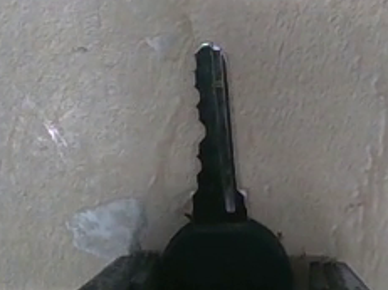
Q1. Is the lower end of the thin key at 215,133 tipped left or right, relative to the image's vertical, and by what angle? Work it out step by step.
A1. Ends: lower 220,221; upper 209,44
Result: right by 4°

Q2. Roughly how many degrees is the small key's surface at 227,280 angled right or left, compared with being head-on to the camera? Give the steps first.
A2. Normal (right, down, forward): x=-0.09, y=0.28, z=-0.96
Result: left by 3°

